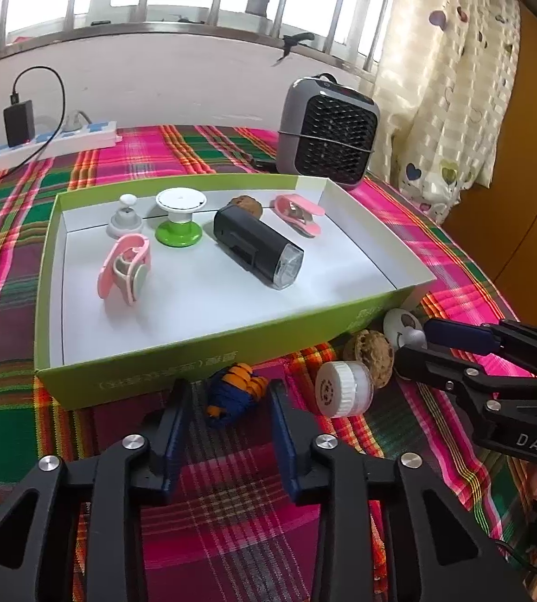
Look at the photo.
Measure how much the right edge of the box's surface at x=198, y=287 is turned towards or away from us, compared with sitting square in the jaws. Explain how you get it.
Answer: Normal (right, down, forward): [0.25, -0.66, -0.71]
Line between the fingertips: [0.99, 0.01, 0.15]
Result: 8° away from us
